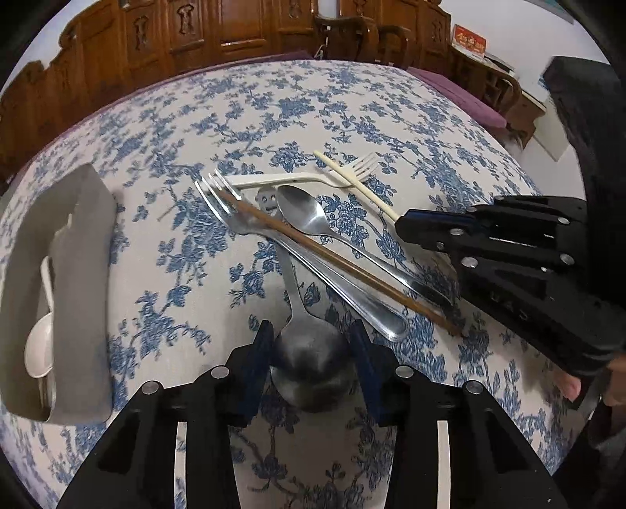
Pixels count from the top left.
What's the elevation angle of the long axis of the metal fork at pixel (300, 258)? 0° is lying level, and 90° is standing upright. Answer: 0°
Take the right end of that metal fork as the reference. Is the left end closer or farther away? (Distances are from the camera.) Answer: farther away
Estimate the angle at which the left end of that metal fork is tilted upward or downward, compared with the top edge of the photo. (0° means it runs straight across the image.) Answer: upward by 34°
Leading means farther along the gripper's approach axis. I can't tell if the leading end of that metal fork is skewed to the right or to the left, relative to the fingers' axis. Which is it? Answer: to the left
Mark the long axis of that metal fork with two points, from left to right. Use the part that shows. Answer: (192, 185) and (409, 331)
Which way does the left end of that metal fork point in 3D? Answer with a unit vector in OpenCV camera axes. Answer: x=-0.81, y=-0.53, z=0.26
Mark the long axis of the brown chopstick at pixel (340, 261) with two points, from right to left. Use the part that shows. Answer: (460, 334) and (217, 191)
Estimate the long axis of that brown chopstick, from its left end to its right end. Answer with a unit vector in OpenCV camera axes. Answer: x=0.85, y=0.50, z=-0.18
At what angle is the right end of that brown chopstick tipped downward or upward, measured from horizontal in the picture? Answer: downward by 30°
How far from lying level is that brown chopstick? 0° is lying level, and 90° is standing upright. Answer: 2°
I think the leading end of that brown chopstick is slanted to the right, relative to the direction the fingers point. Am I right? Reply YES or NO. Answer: NO
